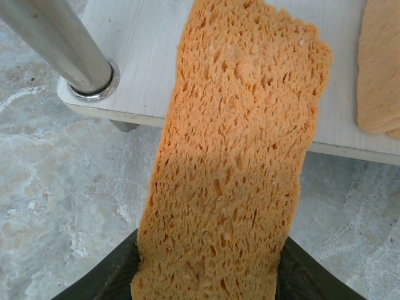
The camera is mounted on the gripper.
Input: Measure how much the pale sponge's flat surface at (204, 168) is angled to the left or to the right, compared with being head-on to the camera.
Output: 3° to the left
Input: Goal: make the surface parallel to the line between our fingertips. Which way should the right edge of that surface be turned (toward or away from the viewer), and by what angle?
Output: turn it 3° away from the viewer
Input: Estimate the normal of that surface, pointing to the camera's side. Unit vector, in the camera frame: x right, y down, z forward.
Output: (-0.08, -0.01, -1.00)
